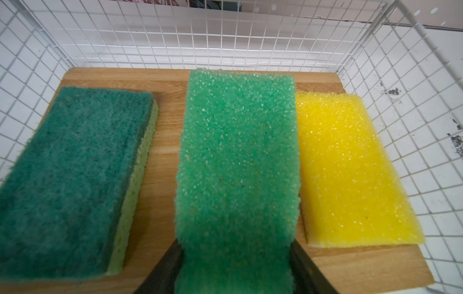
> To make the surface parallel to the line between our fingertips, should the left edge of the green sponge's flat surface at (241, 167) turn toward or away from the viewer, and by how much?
Turn it away from the viewer by 3°
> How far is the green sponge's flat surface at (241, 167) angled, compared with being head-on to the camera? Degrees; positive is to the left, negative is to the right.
-6
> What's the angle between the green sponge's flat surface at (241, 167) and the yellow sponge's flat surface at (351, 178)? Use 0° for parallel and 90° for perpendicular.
8°
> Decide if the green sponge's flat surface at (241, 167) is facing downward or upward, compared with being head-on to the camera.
Up
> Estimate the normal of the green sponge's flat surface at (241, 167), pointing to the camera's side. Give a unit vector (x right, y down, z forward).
(0.05, -0.31, -0.95)
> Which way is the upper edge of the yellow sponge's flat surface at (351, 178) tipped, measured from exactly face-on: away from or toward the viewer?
Away
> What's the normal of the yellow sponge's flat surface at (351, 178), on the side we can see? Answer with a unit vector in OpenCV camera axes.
(0.06, -0.43, -0.90)
